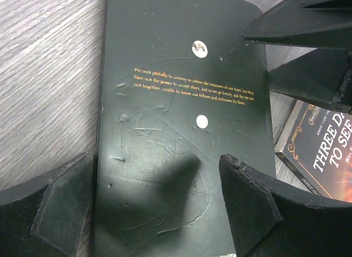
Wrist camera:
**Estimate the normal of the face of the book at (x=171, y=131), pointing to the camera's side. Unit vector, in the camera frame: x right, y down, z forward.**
x=0.46, y=-0.17, z=-0.87

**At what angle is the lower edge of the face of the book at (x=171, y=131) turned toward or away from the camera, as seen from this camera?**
Toward the camera by 10°

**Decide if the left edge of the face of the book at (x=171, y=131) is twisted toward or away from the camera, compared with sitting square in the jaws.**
Toward the camera

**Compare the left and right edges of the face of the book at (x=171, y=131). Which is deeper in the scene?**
The right edge

